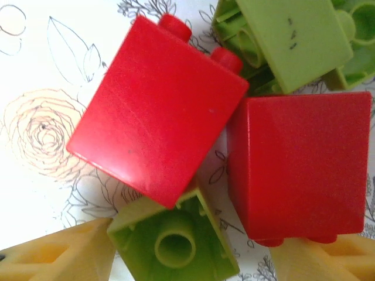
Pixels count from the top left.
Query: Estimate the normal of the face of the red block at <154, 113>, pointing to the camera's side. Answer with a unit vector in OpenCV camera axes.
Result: (0.00, 0.13, -0.99)
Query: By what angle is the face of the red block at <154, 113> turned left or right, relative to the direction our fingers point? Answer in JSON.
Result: {"direction": "none", "degrees": 0}
